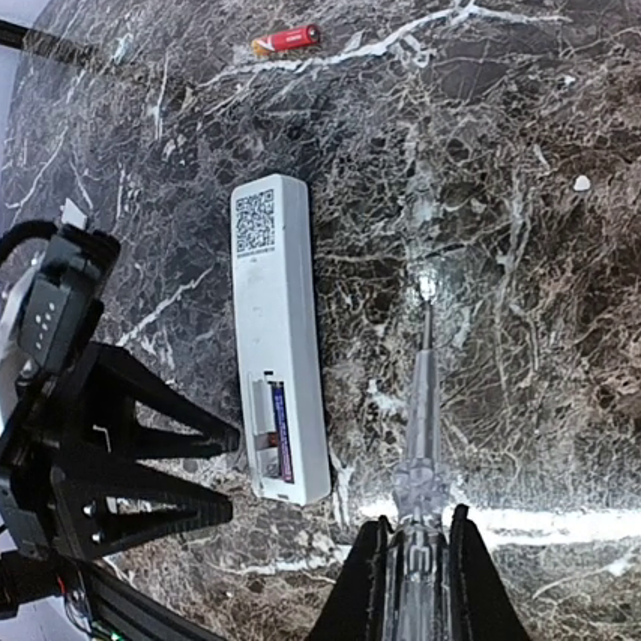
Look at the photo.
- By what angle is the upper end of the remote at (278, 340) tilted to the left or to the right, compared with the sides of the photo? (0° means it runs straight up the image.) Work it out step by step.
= Ends: upper (273, 174); lower (293, 506)
Result: 3° left
